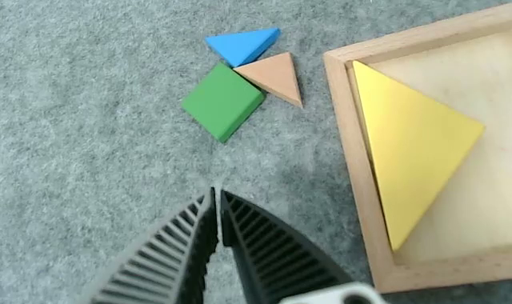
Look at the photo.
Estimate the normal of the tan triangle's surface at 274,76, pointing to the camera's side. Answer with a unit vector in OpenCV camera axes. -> x=-0.28, y=-0.31, z=-0.91
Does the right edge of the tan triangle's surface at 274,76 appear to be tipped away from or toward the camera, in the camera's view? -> Toward.
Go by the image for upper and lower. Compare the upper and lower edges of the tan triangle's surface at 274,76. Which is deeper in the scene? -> Upper.
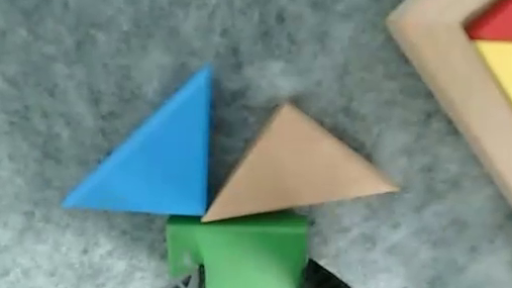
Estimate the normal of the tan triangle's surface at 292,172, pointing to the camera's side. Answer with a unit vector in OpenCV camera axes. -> x=0.08, y=0.29, z=-0.95
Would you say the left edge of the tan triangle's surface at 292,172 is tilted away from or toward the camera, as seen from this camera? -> Toward.
